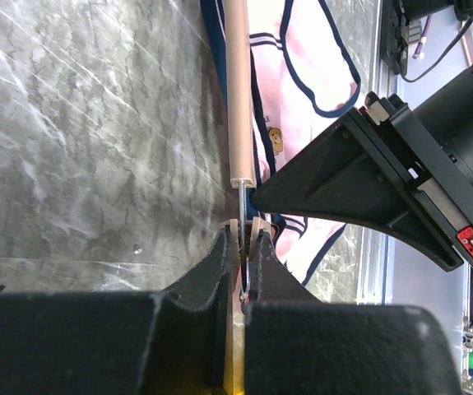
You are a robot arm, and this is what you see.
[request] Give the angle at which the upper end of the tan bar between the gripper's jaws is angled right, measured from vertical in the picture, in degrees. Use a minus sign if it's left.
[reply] -2
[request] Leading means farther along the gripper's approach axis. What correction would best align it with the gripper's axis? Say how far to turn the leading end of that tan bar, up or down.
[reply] turn it 43° down
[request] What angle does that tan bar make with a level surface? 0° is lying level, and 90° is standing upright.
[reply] 1°
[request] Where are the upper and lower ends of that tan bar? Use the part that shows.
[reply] (235,0) and (243,187)
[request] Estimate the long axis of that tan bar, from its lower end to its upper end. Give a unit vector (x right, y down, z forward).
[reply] x=-0.05, y=-1.00, z=-0.04
